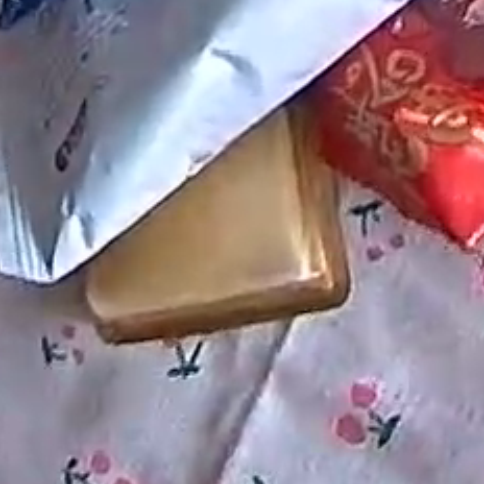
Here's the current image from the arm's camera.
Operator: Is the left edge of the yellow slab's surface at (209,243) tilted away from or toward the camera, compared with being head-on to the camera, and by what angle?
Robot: 35 deg away from the camera
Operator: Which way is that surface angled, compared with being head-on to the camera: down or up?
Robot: up
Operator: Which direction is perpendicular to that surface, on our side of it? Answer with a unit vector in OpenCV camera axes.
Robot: (-0.54, -0.15, -0.83)
